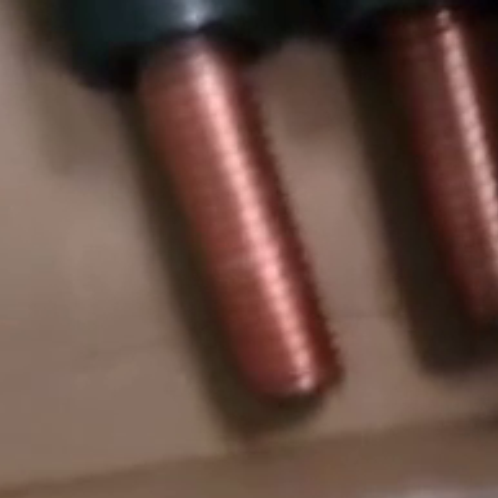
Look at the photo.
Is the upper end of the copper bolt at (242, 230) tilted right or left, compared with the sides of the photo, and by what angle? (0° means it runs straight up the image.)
21° left
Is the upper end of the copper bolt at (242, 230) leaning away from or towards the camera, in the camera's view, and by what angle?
5° away
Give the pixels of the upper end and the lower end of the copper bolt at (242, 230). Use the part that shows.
(170, 42) and (307, 398)
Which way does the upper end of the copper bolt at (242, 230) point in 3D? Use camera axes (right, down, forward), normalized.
(-0.33, -0.94, 0.06)
